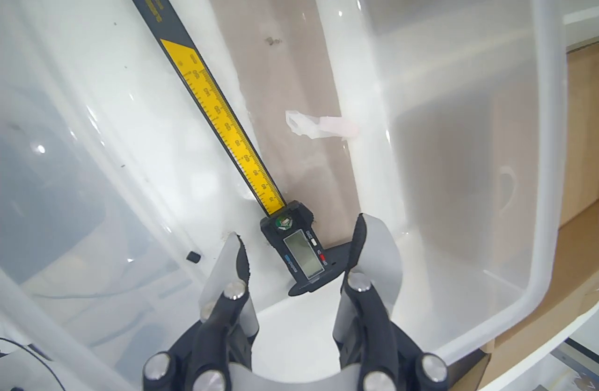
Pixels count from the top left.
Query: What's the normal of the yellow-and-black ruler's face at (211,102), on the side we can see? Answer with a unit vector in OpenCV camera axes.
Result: [0.25, 0.17, -0.95]
